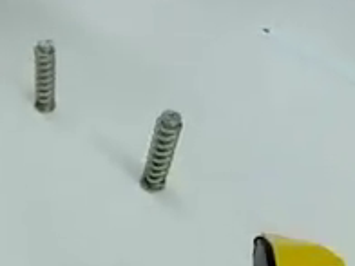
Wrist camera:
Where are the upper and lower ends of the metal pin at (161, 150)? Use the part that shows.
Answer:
(172, 110) and (149, 190)
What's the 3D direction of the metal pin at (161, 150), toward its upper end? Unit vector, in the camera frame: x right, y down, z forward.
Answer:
[0.21, -0.75, -0.63]
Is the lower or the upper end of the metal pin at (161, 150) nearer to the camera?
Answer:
upper
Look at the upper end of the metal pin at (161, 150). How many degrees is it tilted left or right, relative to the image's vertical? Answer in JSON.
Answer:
{"direction": "right", "degrees": 16}
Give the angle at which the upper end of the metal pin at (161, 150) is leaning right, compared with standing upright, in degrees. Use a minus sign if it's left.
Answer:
1
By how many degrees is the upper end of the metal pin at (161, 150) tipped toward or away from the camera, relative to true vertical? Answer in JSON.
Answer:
{"direction": "toward", "degrees": 1}
